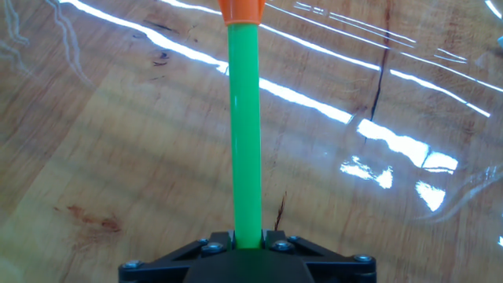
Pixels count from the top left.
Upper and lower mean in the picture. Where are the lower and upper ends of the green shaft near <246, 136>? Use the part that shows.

<249, 248> and <243, 23>

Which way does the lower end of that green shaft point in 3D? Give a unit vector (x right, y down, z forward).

(0.03, 1.00, 0.09)

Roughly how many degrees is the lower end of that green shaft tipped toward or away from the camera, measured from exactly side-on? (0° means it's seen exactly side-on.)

away by 5°

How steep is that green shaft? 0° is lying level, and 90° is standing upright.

28°

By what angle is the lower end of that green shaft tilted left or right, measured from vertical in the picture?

right by 2°

